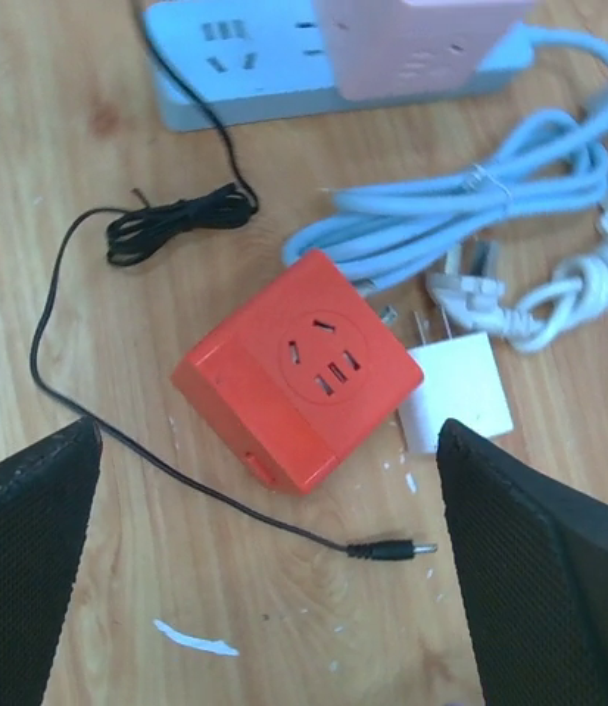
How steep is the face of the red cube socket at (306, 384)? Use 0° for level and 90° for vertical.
4 deg

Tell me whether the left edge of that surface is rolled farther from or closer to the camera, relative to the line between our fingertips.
closer to the camera

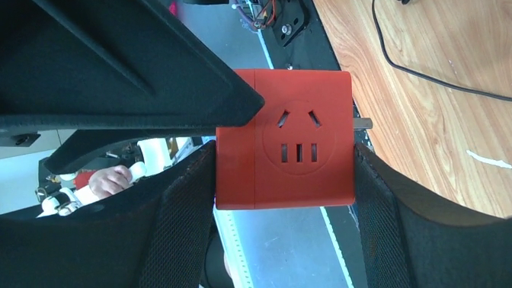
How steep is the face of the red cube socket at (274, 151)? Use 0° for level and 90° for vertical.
62 deg

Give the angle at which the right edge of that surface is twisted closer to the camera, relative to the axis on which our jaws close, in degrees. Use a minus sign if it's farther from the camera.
-6

